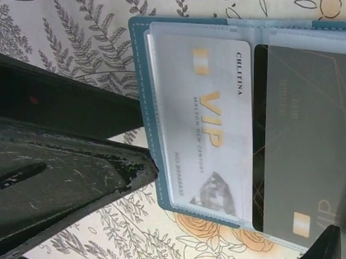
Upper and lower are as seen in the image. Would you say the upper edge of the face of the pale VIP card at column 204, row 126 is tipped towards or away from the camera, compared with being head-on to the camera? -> towards
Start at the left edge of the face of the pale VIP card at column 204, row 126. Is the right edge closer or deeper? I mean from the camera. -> closer
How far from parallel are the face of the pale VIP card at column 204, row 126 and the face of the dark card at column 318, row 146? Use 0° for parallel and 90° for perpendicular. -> 1 degree
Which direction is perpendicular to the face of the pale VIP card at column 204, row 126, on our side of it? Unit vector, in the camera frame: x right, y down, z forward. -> x=-0.74, y=0.22, z=-0.64
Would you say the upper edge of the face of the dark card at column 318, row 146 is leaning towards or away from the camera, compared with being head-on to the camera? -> towards
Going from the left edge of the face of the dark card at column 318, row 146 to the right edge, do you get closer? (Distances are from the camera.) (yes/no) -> yes
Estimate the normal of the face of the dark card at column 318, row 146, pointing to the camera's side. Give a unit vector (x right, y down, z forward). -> x=-0.75, y=0.20, z=-0.63
